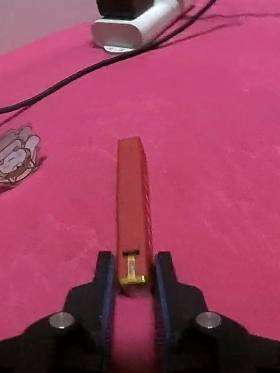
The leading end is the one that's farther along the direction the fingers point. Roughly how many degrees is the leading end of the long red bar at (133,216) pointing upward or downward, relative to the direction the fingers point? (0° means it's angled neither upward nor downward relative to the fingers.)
upward by 35°
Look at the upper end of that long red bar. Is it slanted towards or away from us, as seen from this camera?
away from us
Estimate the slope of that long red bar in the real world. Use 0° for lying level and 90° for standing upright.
0°
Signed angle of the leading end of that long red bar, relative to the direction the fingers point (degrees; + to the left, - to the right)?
1
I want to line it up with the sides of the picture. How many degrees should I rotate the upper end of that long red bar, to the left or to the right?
turn it to the right by 1°
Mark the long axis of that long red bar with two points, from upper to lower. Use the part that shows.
(132,137) and (135,295)
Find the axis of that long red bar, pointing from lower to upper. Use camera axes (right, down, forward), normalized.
x=-0.03, y=-0.78, z=0.63
